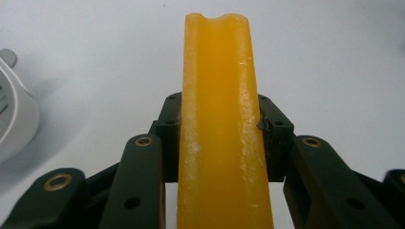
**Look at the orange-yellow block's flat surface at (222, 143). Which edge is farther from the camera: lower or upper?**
The upper edge

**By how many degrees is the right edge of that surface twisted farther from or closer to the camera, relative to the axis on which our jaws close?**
Farther from the camera by 1 degree

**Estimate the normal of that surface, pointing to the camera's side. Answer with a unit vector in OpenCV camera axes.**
[0.02, -0.40, -0.92]

